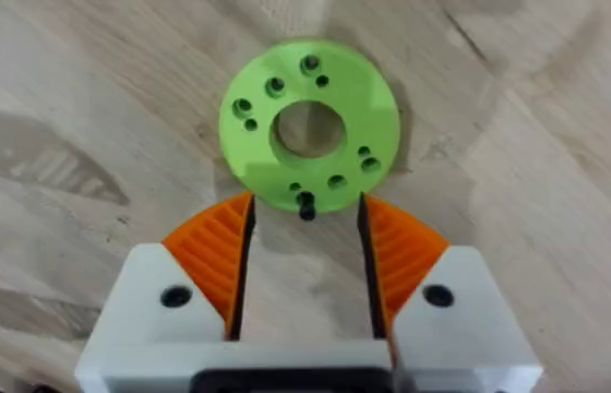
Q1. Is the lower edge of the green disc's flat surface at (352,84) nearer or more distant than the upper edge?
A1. more distant

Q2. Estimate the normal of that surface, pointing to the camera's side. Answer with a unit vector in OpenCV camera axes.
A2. [-0.06, 0.51, -0.86]

